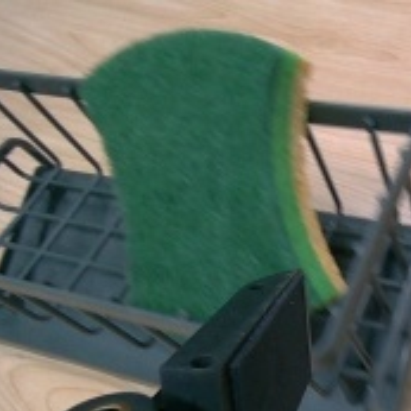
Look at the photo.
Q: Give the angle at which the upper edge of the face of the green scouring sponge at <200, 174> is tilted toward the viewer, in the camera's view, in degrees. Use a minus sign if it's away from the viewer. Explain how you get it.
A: Normal (right, down, forward): (-0.59, -0.02, -0.81)
Result: -5
